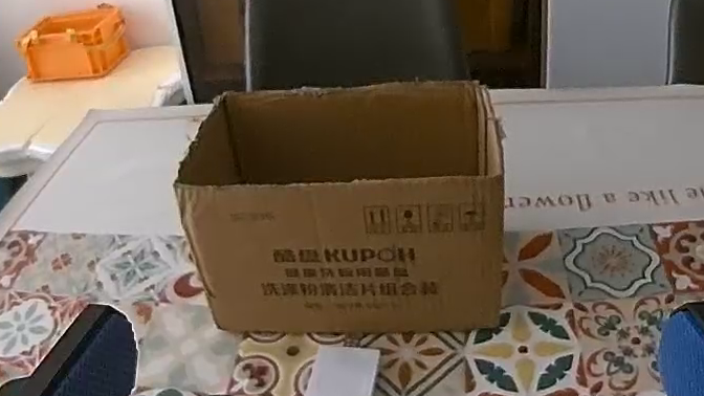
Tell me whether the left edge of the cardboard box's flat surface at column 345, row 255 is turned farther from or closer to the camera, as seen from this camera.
Farther from the camera.
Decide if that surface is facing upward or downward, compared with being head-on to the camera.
Downward.
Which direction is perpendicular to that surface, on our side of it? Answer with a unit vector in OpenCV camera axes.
[-0.11, 0.59, -0.80]
